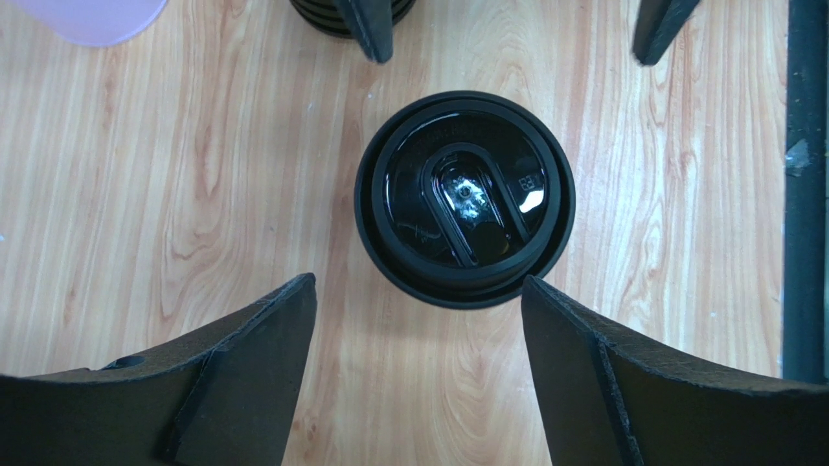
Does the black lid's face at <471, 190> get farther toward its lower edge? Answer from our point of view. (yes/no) no
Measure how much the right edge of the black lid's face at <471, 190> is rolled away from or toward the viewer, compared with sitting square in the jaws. 4° toward the viewer
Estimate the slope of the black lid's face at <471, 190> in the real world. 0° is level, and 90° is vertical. 2°
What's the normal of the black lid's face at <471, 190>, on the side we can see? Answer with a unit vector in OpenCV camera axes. (-0.08, -0.14, -0.99)
